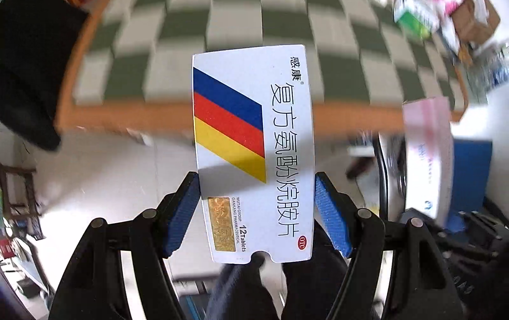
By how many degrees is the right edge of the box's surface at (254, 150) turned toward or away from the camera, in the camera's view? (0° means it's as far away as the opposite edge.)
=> 5° toward the camera.
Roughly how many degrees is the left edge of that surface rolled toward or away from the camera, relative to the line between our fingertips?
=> 6° away from the camera.
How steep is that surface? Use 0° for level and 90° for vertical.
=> 13°.
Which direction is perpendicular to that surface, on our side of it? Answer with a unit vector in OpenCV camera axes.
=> x=-0.09, y=0.16, z=-0.98
